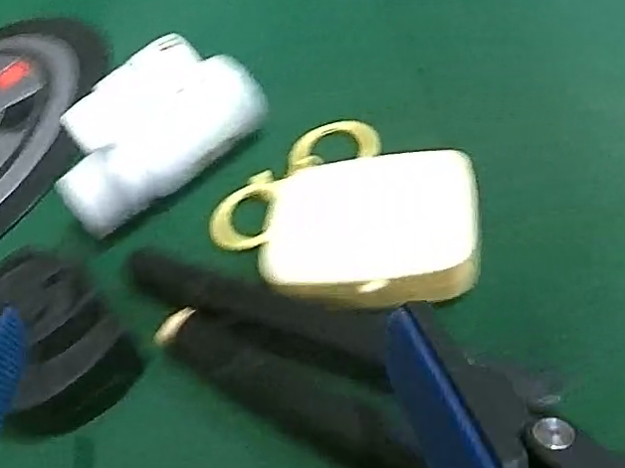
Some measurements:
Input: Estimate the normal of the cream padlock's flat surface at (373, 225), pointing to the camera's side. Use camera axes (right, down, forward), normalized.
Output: x=-0.30, y=-0.54, z=-0.79
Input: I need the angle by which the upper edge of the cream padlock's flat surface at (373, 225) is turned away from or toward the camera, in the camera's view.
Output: 34 degrees away
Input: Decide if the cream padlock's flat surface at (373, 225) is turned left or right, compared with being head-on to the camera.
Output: left
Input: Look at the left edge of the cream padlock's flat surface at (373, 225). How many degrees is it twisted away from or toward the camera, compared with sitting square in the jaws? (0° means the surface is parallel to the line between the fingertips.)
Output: 25 degrees away
